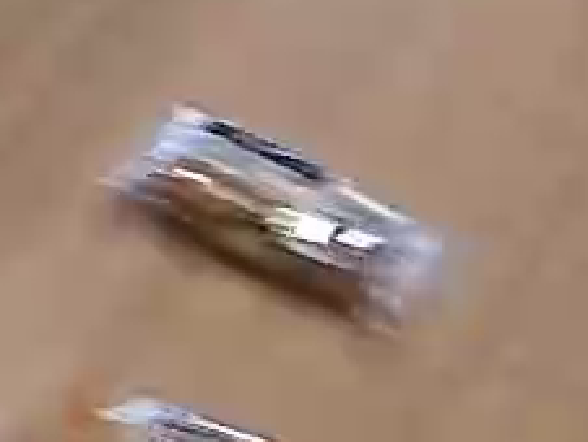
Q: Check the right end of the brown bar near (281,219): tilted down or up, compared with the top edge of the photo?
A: down
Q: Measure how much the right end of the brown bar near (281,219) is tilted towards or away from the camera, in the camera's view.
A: 5 degrees towards the camera
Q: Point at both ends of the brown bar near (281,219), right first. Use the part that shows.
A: (429,296) and (131,143)
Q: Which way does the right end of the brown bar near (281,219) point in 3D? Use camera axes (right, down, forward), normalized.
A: (0.90, 0.44, -0.07)
